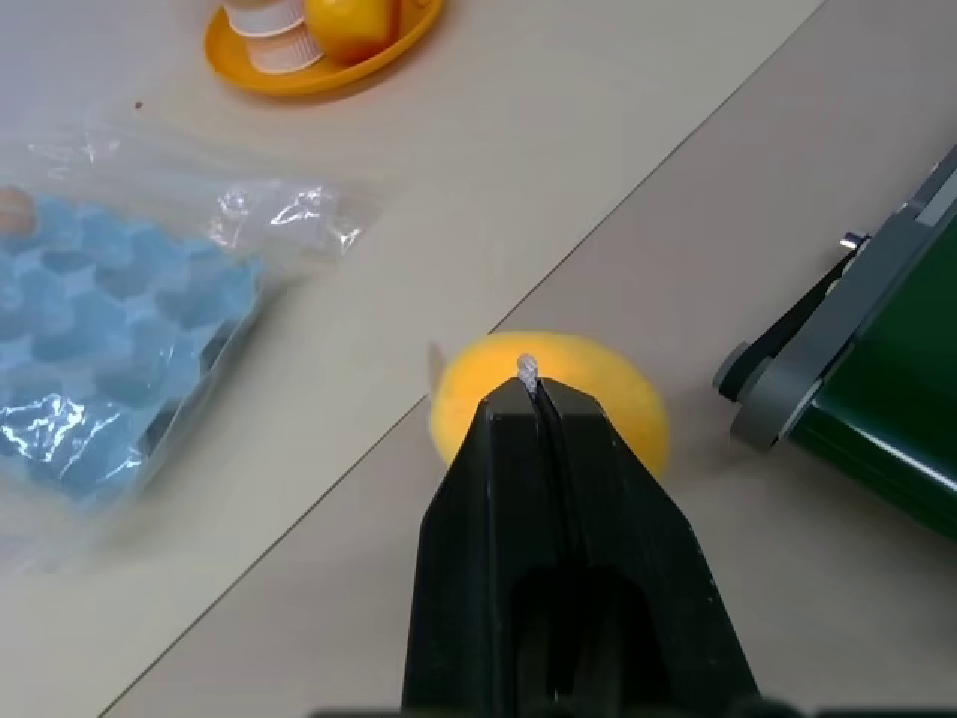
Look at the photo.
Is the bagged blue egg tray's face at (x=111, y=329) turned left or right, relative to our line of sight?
Left
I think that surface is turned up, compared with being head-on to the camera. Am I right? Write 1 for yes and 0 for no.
1
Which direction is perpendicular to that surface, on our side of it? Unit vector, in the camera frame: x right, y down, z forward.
[-0.14, -0.49, -0.86]
